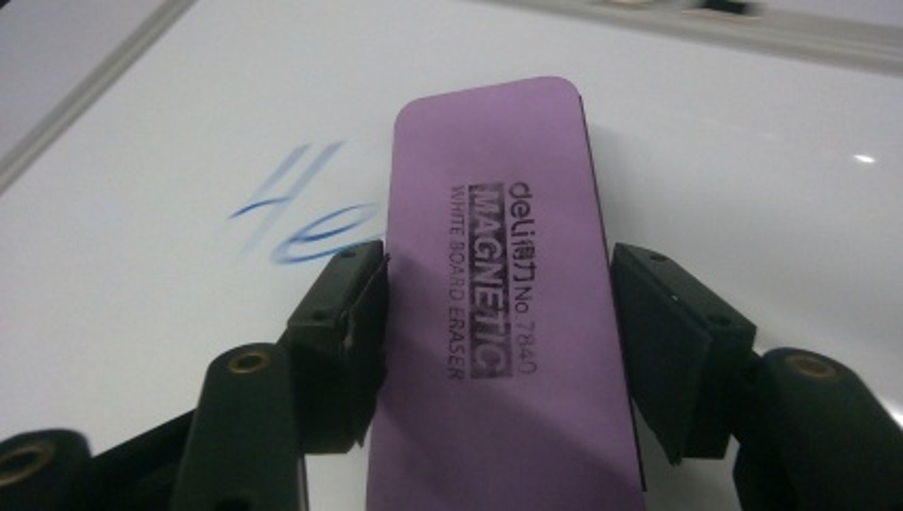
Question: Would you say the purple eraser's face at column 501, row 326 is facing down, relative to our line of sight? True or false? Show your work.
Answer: Normal (right, down, forward): x=-0.19, y=-0.38, z=-0.91
Result: False.

